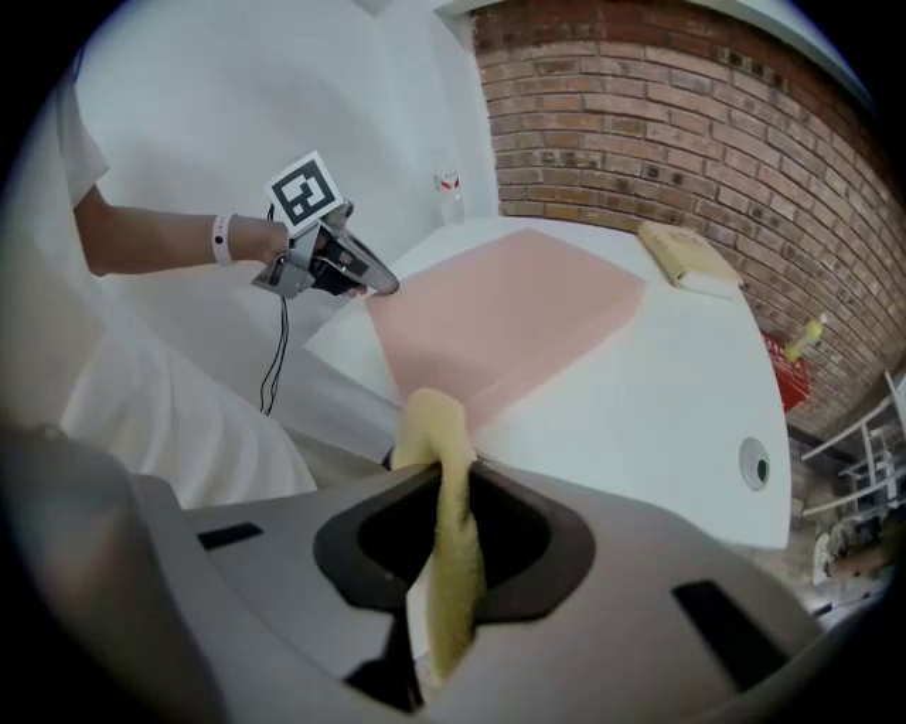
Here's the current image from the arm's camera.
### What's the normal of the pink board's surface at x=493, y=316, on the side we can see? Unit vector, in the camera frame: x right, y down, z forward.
(-0.21, -0.57, -0.79)

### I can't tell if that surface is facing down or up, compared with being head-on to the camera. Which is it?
Up

